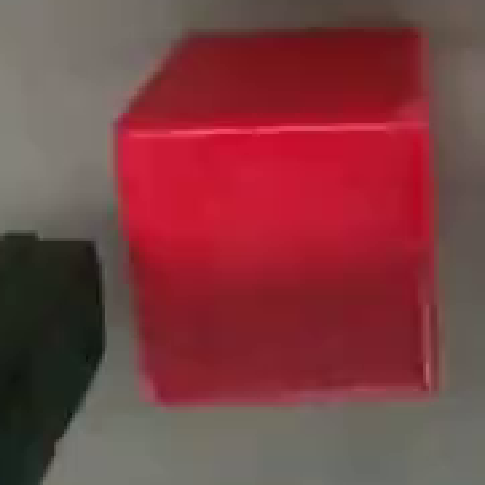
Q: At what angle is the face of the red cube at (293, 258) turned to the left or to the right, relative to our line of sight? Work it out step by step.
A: Normal (right, down, forward): (-0.13, 0.43, -0.89)
Result: Left by 6°
